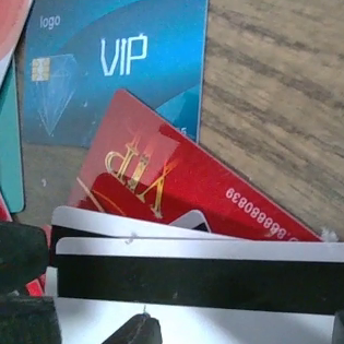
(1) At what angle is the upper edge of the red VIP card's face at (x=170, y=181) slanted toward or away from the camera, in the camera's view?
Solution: 0 degrees
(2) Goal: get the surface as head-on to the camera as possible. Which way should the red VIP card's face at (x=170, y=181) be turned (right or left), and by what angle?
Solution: Turn it 40 degrees right
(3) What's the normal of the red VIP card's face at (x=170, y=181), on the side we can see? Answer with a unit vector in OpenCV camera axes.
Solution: [-0.65, -0.02, -0.76]
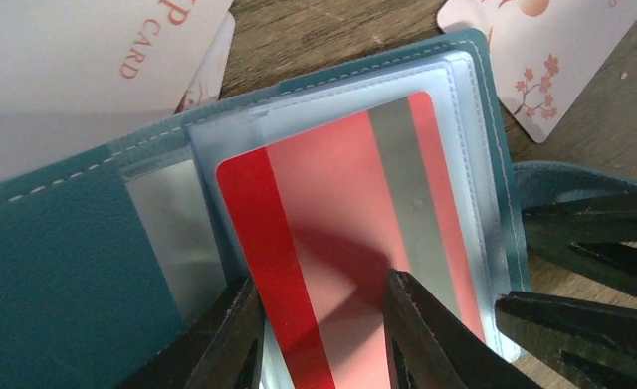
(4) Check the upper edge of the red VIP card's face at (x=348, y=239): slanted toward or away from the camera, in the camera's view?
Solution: Toward the camera
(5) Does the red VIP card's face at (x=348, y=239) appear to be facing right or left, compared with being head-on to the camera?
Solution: Right
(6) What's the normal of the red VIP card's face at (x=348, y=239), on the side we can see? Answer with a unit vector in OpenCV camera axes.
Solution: [0.32, 0.21, -0.93]
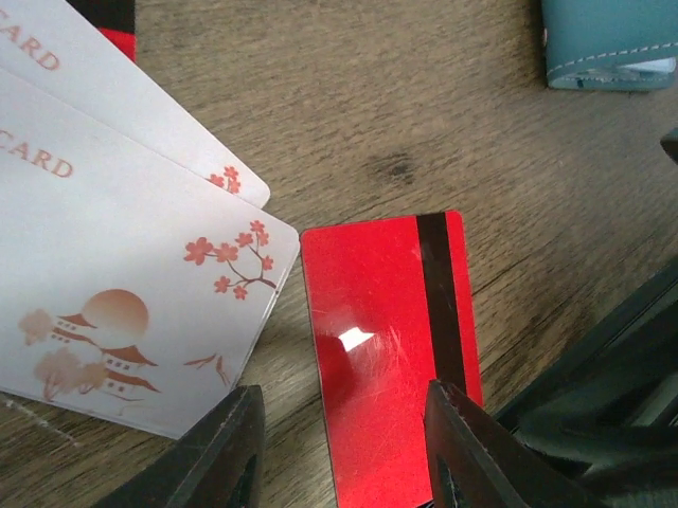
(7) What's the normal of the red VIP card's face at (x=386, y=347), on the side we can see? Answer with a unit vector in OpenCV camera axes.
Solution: [0.42, -0.01, -0.91]
